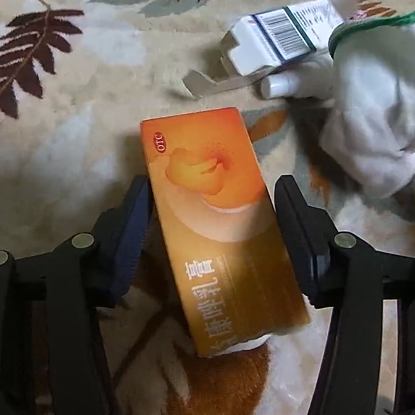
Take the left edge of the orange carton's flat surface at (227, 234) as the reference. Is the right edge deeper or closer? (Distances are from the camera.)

deeper

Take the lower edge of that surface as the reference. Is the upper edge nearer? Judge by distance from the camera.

no

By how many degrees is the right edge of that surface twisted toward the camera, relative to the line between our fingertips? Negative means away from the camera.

-7

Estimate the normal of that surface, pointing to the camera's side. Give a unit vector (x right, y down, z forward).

[0.11, -0.24, -0.96]

